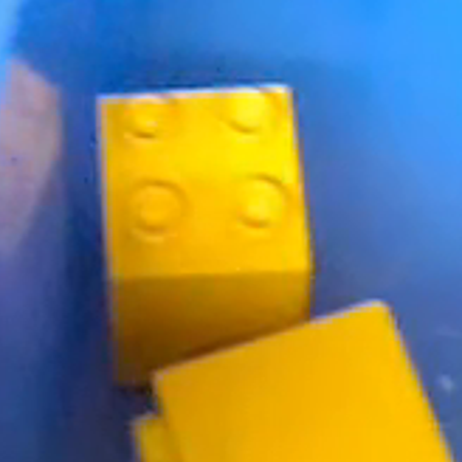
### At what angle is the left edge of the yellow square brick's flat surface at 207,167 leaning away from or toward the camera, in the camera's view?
Toward by 3 deg.

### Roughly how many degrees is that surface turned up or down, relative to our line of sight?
Up by 22 deg.

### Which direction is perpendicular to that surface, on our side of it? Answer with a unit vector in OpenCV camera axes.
[0.06, -0.35, -0.93]

